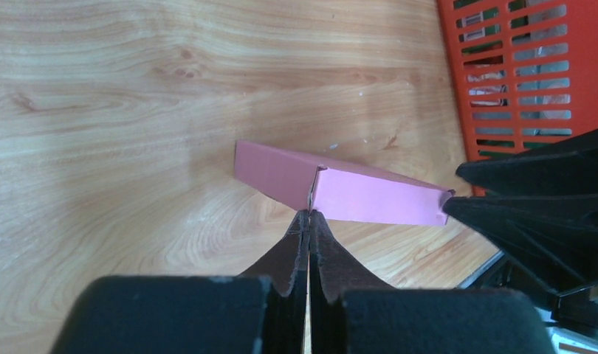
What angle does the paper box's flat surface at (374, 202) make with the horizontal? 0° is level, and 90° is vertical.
3 degrees
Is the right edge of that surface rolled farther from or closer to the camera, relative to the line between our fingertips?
farther
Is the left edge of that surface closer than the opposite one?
yes
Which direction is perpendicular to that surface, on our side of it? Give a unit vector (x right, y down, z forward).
x=0.57, y=0.12, z=-0.81
